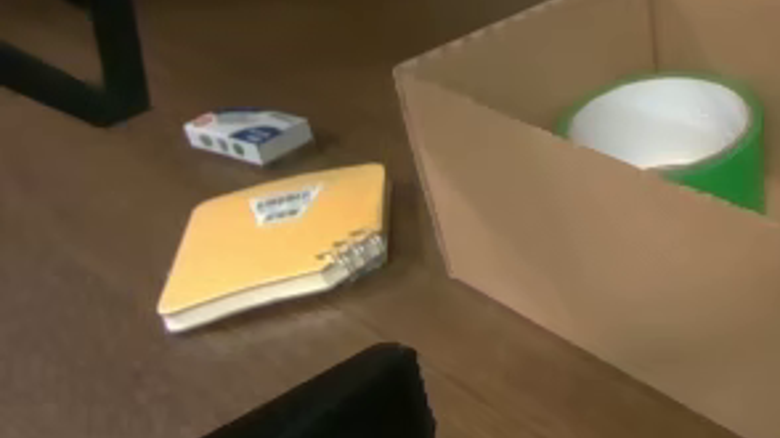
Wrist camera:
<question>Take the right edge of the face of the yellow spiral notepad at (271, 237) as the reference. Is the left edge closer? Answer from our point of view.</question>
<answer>no</answer>
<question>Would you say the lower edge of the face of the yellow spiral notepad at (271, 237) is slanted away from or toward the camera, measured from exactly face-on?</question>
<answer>toward</answer>
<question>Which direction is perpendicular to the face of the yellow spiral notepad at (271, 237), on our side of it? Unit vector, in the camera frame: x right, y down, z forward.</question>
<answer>(-0.28, -0.79, -0.55)</answer>
